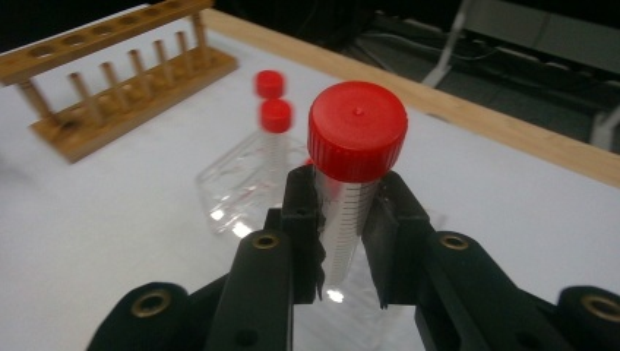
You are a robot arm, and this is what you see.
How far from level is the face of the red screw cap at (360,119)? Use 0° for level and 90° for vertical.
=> 11 degrees
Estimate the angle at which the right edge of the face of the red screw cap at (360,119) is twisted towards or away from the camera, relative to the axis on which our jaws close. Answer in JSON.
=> {"direction": "none", "degrees": 0}
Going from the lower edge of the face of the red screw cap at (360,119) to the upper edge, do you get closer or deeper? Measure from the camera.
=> Deeper
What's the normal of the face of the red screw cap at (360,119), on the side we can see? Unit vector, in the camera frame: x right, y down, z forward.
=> x=0.01, y=-0.51, z=-0.86
